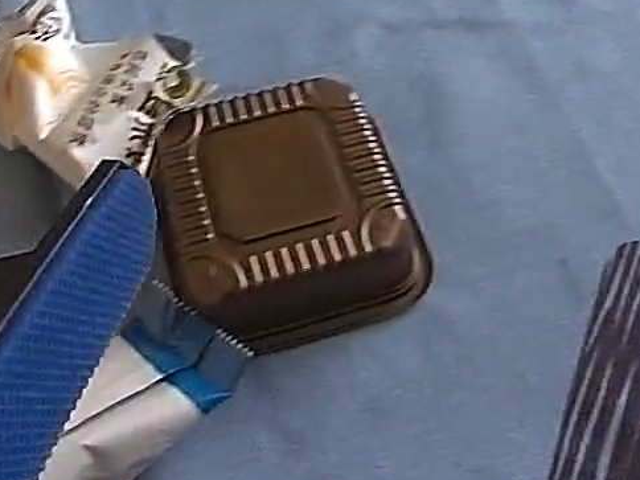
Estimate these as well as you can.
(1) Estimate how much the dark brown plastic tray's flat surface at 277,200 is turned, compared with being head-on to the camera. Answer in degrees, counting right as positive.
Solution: -5
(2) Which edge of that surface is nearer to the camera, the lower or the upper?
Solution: Lower.
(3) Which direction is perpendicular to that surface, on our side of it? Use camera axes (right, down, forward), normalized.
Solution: x=-0.04, y=-0.41, z=-0.91
